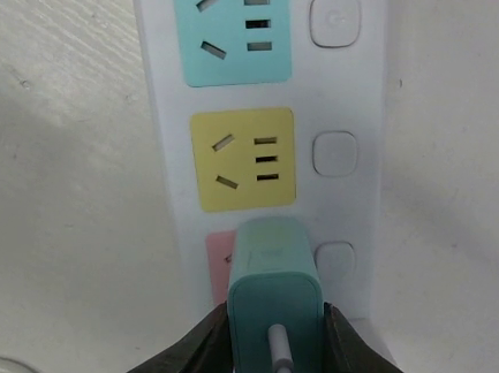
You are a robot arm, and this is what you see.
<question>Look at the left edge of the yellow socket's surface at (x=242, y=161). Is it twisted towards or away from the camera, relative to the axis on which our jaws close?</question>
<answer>Towards</answer>
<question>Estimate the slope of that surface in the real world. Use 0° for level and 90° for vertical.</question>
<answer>3 degrees</answer>
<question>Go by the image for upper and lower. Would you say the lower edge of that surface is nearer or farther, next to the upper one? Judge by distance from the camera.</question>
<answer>Farther</answer>
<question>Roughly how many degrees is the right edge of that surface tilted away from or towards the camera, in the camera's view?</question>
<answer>Away by 1 degree</answer>
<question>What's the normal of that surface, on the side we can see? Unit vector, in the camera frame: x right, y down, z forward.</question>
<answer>[0.04, 0.25, -0.97]</answer>
